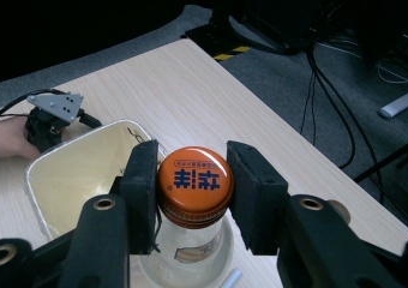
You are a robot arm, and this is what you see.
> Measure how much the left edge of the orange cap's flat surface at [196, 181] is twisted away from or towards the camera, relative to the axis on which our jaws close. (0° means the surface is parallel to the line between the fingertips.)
Towards by 1 degree
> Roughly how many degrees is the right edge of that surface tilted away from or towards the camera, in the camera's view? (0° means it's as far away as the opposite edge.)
Away by 7 degrees
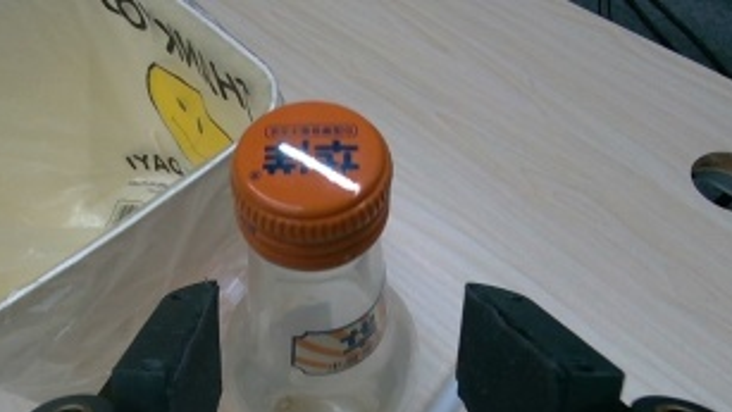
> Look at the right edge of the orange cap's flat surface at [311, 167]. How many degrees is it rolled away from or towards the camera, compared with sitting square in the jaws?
Towards by 5 degrees
